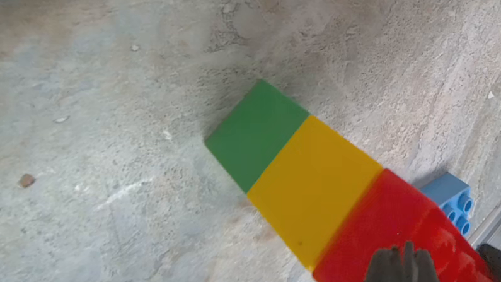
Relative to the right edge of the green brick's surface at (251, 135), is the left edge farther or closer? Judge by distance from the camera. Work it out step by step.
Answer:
Normal (right, down, forward): (-0.62, -0.41, -0.67)
Result: Farther
